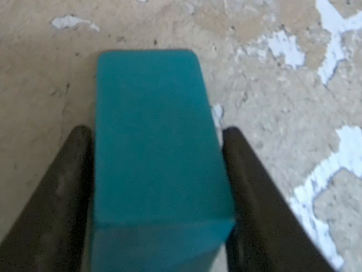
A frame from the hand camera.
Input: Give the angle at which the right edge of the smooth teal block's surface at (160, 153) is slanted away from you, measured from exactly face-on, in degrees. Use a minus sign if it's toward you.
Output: 7
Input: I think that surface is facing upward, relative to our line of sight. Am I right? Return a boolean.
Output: true
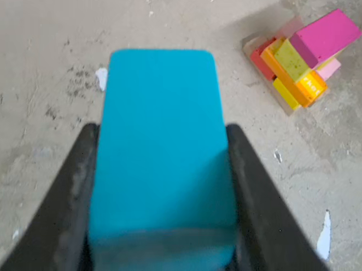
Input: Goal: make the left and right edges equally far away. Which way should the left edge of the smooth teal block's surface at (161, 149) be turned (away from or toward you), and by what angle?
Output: turn it 2 degrees away from me
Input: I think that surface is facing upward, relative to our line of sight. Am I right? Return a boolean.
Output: true
